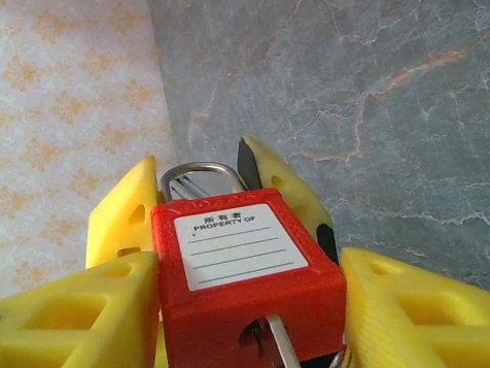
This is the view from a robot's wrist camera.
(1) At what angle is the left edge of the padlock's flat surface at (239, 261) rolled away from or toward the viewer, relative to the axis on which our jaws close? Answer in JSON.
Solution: {"direction": "away", "degrees": 1}
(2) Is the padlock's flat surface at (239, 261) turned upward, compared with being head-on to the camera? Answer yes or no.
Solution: Yes.
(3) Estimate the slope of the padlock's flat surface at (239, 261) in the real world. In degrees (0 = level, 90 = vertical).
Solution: 90 degrees.
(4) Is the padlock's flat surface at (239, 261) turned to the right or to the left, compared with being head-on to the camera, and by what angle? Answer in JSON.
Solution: {"direction": "left", "degrees": 3}
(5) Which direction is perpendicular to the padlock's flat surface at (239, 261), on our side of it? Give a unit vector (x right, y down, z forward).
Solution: (-0.03, -0.84, -0.54)
